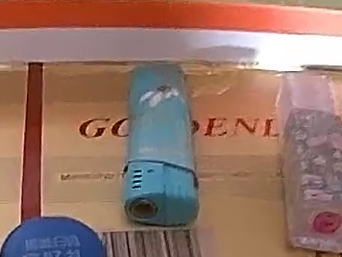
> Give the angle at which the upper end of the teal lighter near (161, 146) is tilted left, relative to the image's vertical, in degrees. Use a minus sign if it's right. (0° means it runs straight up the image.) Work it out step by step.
Ends: upper (161, 64); lower (161, 228)
Result: 0
